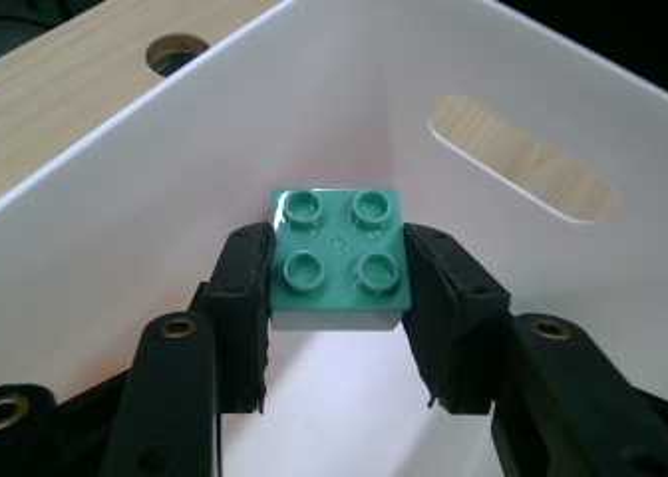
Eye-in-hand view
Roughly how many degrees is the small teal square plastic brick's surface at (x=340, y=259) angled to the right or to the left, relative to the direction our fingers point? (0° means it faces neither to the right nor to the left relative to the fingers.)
2 degrees to the left
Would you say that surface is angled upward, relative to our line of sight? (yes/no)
Yes
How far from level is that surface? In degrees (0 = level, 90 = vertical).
10 degrees
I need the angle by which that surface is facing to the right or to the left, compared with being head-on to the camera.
3 degrees to the right
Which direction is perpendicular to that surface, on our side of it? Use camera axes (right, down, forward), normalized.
(0.04, -0.37, -0.93)
